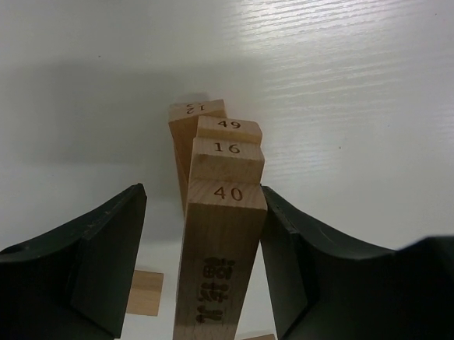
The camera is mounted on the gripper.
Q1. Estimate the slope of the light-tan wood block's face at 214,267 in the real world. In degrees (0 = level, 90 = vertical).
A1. 2°.

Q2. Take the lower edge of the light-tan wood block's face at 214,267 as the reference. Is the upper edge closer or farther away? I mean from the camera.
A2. Closer.

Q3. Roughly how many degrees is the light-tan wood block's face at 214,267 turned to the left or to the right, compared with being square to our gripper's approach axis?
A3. 2° right.

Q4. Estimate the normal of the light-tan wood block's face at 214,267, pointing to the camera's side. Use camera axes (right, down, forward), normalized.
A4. x=0.08, y=0.46, z=-0.88

